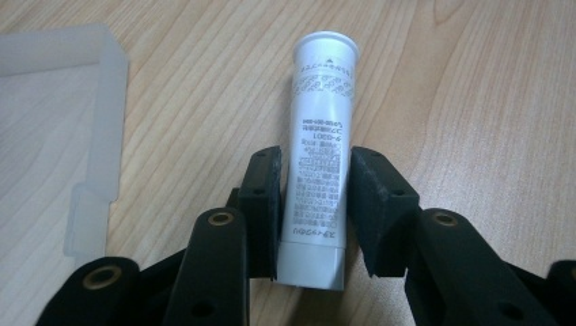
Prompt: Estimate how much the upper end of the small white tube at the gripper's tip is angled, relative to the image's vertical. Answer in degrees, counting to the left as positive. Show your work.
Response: Ends: upper (321, 31); lower (311, 287)
Result: -2

